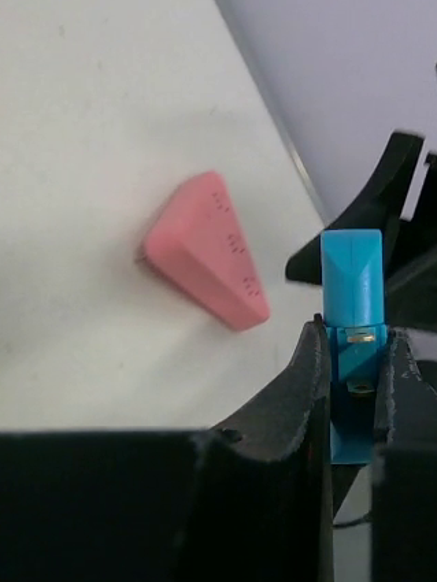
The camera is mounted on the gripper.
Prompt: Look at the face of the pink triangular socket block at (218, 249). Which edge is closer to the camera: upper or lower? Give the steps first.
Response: Normal (right, down, forward): (0.80, -0.34, -0.49)
Result: The lower edge.

